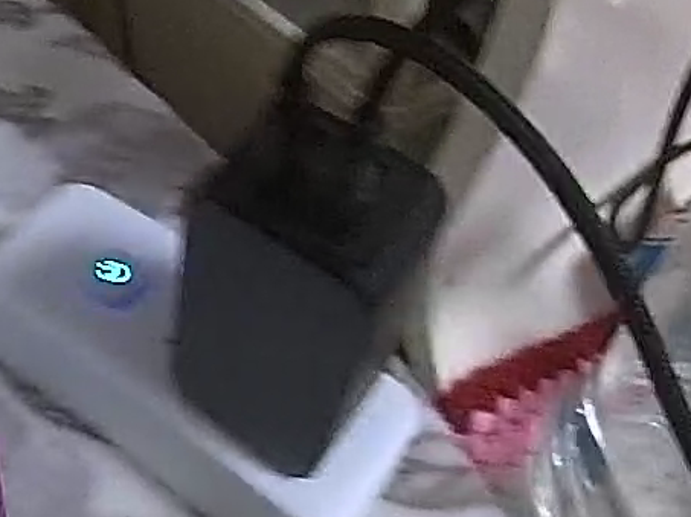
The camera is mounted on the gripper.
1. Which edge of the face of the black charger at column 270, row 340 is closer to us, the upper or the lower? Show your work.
Normal (right, down, forward): x=-0.46, y=0.59, z=-0.66
Result: the upper edge
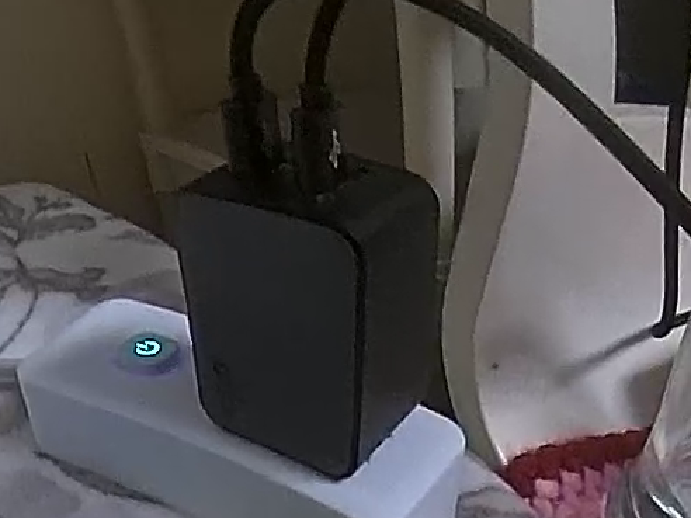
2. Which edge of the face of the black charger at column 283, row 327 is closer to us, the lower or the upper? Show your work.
Normal (right, down, forward): x=-0.46, y=0.42, z=-0.79
Result: the upper edge
